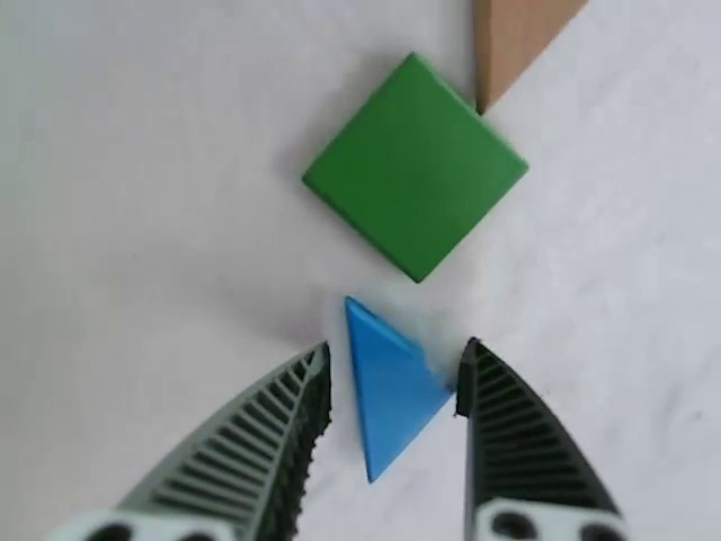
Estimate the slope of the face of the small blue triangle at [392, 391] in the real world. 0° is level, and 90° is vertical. 5°
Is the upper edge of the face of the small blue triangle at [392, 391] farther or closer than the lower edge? Closer
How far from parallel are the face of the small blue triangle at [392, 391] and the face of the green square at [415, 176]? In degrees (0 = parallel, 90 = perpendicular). 5°
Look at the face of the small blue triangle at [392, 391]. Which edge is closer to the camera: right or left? Left
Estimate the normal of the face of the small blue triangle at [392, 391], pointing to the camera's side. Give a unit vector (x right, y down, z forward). (0.14, 0.24, -0.96)
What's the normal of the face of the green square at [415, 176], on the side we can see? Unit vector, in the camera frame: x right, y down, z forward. (0.05, 0.24, -0.97)
